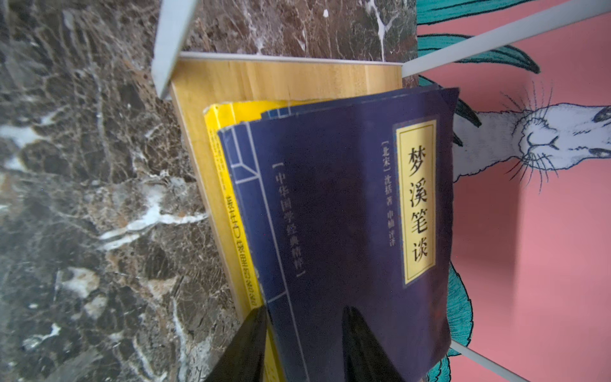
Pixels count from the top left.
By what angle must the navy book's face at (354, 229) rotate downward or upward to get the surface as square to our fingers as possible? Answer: Turn it downward by 18 degrees.
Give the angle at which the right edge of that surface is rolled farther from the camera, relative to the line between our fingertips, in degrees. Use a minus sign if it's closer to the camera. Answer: 28
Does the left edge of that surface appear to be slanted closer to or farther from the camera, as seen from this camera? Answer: Closer to the camera.
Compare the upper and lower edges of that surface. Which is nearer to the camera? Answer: The upper edge.
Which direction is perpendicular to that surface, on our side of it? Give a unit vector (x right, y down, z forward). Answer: [0.49, 0.11, -0.87]
